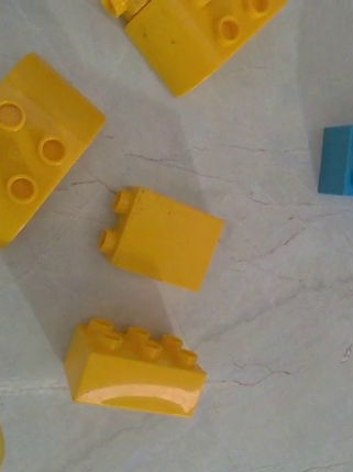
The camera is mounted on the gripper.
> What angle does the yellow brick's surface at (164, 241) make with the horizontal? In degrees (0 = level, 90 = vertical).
1°
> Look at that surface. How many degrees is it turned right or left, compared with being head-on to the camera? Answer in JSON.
{"direction": "right", "degrees": 18}
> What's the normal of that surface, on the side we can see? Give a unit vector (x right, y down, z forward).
(0.32, 0.15, -0.94)
